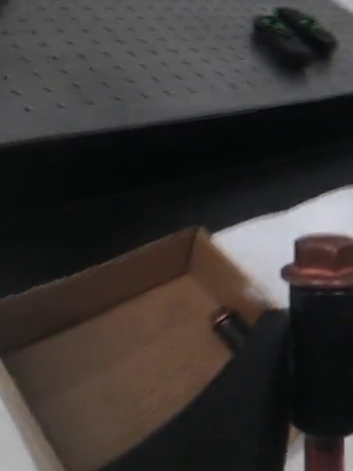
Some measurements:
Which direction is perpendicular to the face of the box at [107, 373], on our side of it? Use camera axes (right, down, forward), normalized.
(0.06, -0.60, -0.80)
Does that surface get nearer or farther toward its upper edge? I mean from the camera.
farther
